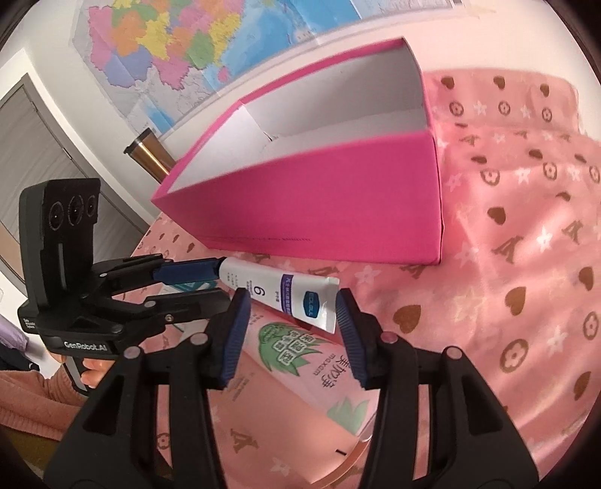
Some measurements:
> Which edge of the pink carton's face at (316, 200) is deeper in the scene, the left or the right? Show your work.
Normal (right, down, forward): [-0.33, 0.84, -0.42]
Result: left
